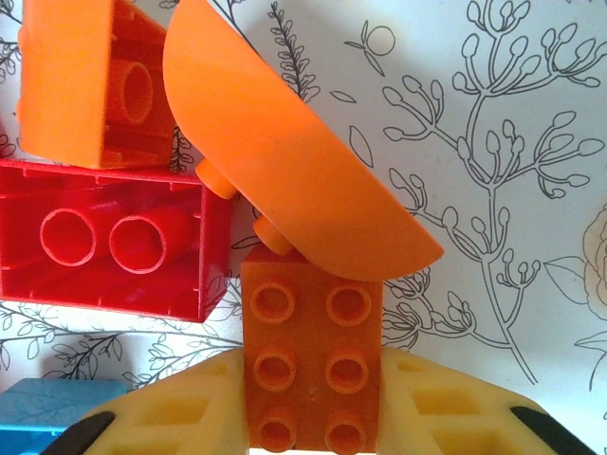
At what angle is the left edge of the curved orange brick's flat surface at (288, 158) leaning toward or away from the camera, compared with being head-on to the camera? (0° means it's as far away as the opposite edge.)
7 degrees away.

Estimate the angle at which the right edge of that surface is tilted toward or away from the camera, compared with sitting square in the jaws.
5 degrees toward.

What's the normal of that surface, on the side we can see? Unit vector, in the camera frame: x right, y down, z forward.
[-0.08, 0.19, -0.98]

